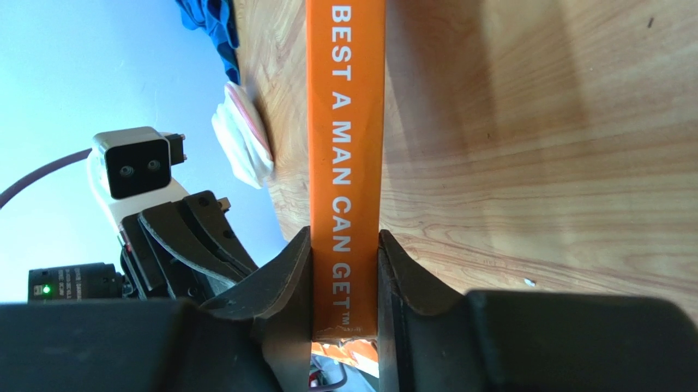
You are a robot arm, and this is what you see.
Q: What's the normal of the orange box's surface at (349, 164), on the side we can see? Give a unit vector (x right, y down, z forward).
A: [0.07, 0.18, -0.98]
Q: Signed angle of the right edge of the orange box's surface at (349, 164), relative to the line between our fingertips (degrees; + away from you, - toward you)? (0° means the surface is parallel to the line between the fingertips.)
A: 4
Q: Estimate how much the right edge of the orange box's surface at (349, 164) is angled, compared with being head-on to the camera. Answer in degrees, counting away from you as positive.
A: 4
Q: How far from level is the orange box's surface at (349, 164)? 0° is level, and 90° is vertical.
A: 71°.
